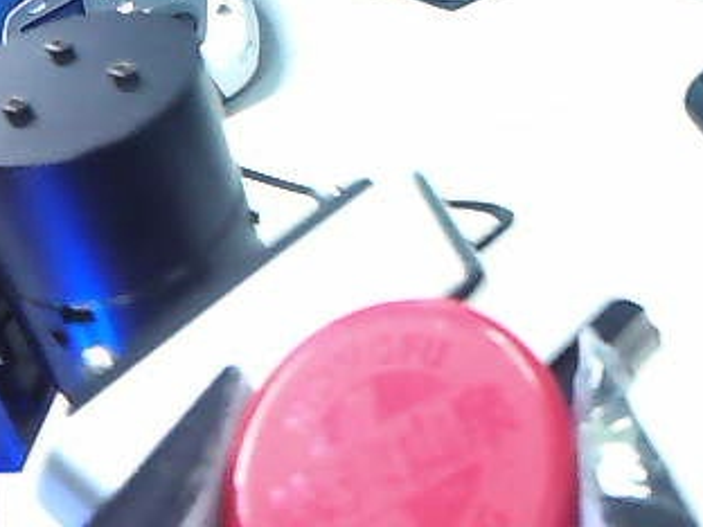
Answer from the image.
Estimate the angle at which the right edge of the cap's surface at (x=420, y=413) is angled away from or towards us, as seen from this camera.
7 degrees towards us.
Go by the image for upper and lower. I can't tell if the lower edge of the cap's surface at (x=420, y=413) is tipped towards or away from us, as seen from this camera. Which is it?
Towards us.
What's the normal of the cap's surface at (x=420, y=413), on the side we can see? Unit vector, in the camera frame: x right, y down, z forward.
[-0.15, -0.62, -0.77]
